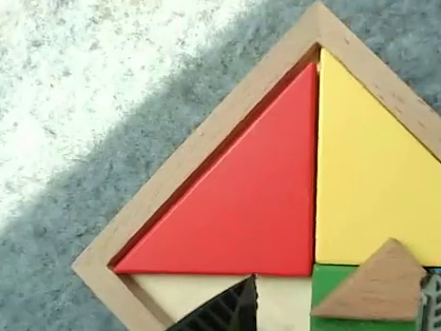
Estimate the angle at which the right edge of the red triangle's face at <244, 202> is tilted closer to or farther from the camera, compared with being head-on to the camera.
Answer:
Closer by 14 degrees.
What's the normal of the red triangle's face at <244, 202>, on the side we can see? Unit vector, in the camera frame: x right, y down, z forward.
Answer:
x=-0.29, y=-0.11, z=-0.95
